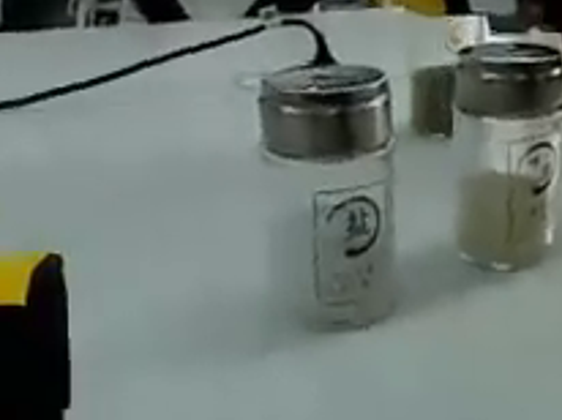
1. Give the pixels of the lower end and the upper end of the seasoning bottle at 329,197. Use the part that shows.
336,327 and 325,66
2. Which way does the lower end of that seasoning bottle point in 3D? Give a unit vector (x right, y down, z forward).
(0.04, 0.95, 0.31)
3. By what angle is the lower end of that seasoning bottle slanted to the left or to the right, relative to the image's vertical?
right by 2 deg
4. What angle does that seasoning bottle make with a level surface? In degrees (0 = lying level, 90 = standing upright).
80 deg
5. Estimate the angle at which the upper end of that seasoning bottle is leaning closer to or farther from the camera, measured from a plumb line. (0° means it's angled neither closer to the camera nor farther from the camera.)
farther by 7 deg
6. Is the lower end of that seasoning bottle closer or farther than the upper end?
farther
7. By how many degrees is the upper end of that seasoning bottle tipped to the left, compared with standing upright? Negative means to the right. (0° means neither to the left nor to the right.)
-7
